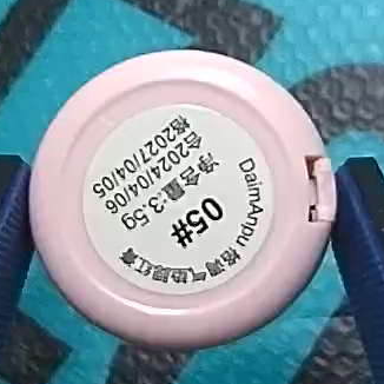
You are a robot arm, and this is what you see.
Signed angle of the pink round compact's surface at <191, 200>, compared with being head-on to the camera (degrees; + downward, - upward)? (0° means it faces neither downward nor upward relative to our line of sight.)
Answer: -4
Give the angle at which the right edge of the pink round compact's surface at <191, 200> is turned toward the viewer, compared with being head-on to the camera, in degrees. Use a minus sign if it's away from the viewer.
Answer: 6
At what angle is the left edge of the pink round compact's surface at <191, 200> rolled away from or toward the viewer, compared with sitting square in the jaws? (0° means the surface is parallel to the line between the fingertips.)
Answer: 6 deg away from the viewer
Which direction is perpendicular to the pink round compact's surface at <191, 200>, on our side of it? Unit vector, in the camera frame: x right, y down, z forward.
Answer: x=-0.10, y=-0.09, z=-0.99
